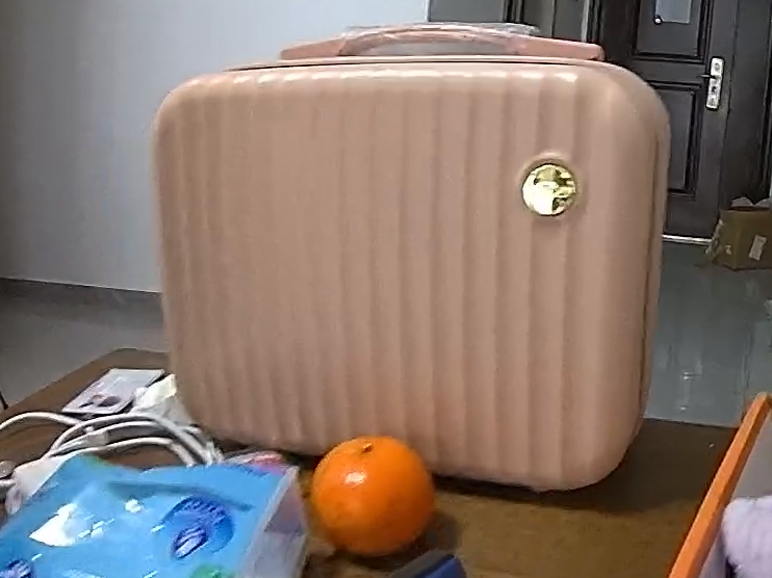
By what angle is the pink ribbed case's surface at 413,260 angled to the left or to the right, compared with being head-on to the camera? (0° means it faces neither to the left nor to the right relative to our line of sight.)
23 deg left
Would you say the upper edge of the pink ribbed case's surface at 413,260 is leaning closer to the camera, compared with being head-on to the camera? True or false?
true
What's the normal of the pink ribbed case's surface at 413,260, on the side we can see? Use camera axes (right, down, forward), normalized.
[-0.41, 0.25, -0.88]
